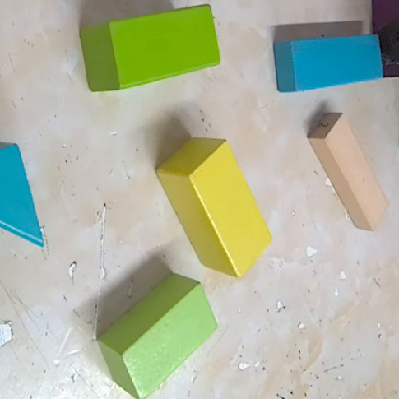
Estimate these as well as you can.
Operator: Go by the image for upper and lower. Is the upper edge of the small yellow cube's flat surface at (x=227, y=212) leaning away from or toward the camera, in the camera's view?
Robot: toward
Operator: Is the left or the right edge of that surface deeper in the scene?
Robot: right
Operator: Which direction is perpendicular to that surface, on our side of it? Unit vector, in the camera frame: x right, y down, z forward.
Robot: [0.61, 0.11, -0.79]
